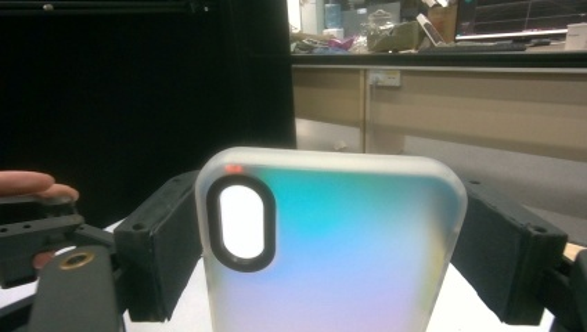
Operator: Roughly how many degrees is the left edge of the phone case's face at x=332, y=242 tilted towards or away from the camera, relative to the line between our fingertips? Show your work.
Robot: Normal (right, down, forward): x=-0.02, y=0.34, z=-0.94
Line between the fingertips: x=1.00, y=0.01, z=0.01
Result: 1° away from the camera
